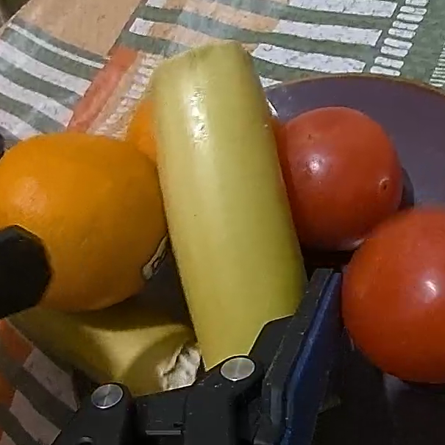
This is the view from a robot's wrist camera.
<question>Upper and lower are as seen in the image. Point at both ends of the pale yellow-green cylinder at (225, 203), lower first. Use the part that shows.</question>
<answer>(259, 359) and (208, 44)</answer>
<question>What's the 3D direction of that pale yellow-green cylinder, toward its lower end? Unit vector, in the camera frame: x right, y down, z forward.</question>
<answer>(0.16, 0.98, -0.14)</answer>
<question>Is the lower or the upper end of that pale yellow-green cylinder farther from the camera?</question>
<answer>Upper.</answer>
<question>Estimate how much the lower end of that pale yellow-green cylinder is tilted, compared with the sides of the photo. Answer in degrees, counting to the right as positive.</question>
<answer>9</answer>
